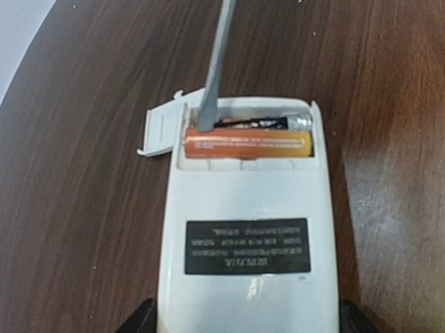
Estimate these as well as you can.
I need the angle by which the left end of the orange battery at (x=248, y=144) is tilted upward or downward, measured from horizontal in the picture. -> 1° downward
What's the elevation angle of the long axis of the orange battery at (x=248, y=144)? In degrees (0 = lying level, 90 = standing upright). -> 30°
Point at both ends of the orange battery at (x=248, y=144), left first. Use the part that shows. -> (x=185, y=145) and (x=311, y=143)
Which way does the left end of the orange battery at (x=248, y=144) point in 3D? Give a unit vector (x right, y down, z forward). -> [-1.00, 0.02, 0.06]
